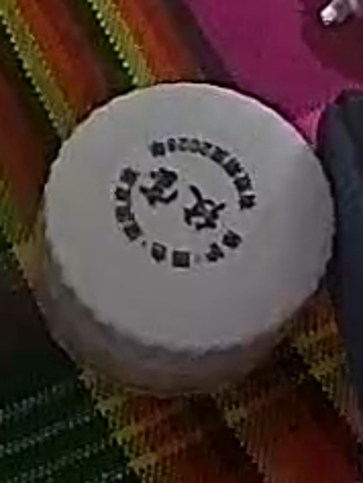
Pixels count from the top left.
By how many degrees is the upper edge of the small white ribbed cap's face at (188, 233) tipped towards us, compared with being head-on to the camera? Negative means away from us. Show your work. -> Normal (right, down, forward): (0.08, -0.23, -0.97)
Result: -14
